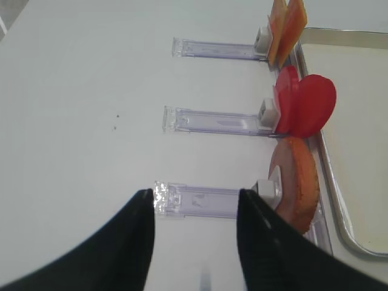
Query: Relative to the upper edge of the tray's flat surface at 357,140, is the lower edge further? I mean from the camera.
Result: nope
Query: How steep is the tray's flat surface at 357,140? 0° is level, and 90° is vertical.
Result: 2°
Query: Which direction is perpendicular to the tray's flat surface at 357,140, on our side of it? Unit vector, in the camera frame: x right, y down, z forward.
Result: [0.00, -0.55, -0.84]
